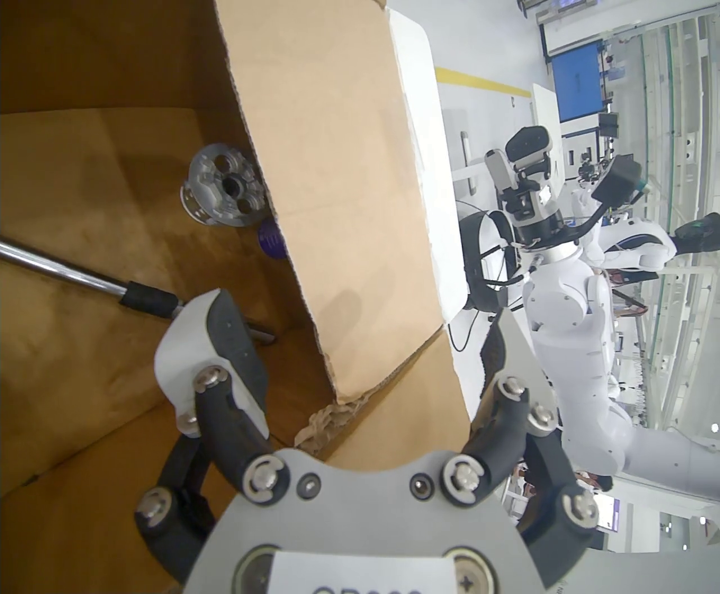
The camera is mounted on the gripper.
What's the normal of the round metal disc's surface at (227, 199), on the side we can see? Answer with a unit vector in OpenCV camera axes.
(0.67, 0.12, -0.73)

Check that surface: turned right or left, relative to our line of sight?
right

